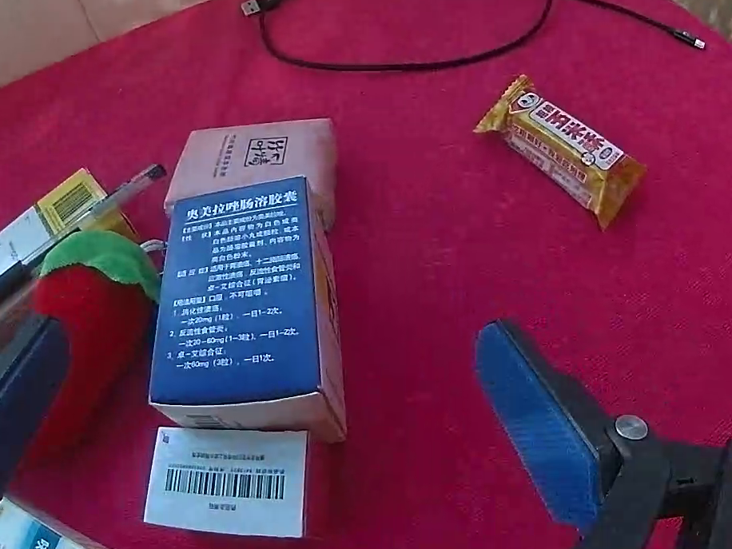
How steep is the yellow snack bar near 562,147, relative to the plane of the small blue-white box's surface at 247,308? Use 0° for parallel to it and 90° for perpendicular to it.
3 degrees
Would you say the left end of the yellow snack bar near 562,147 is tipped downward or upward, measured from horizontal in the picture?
upward
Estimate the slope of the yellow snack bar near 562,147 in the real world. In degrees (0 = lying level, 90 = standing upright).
3 degrees
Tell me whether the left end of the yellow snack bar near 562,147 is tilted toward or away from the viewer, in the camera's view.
away from the viewer
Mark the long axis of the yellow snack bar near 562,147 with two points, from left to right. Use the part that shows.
496,95 and 625,202
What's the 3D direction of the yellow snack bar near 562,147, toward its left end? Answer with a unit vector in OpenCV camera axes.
(-0.53, -0.71, 0.47)
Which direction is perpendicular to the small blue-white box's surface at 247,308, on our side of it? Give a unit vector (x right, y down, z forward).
(-0.11, -0.53, -0.84)
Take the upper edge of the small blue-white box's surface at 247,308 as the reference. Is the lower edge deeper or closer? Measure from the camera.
closer
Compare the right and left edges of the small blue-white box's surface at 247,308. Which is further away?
the left edge
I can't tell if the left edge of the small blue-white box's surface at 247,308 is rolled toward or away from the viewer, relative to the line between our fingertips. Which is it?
away from the viewer
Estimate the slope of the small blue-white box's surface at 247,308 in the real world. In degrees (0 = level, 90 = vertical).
0 degrees
